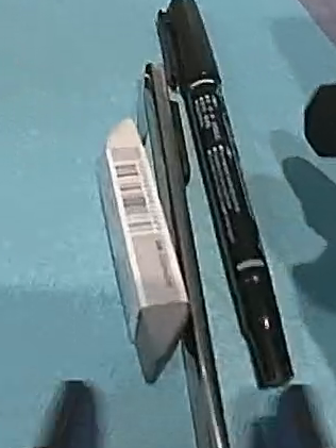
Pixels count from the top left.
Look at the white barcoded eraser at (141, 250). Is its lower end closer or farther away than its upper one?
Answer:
Closer
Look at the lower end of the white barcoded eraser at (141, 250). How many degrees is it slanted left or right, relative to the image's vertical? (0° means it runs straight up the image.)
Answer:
Right by 11°
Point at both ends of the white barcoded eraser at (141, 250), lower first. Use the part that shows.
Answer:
(166, 378) and (117, 121)
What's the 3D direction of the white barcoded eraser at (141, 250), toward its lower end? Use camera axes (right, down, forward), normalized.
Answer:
(0.18, 0.82, -0.54)
